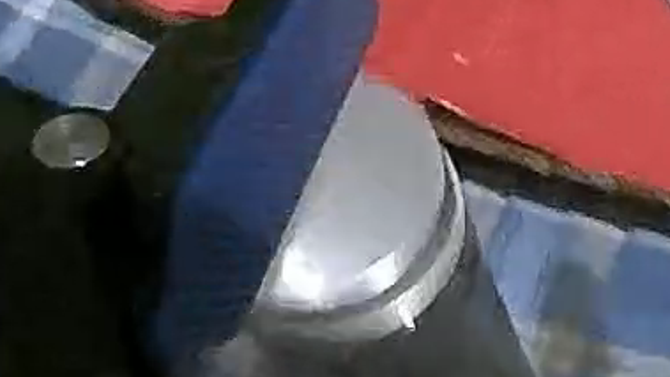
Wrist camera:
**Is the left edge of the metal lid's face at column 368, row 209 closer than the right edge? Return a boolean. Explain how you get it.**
Normal (right, down, forward): (-0.25, -0.51, -0.82)
Result: false

